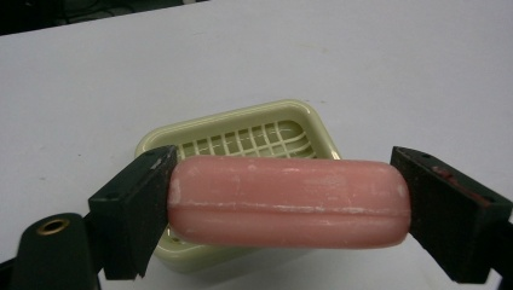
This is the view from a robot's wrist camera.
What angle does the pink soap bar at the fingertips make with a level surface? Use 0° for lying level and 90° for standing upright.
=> 2°
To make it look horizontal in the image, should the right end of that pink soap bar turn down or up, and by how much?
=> turn it 2° up
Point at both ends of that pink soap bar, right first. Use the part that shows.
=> x=409, y=208 and x=168, y=200
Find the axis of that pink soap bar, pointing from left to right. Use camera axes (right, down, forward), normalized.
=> x=1.00, y=0.03, z=-0.02
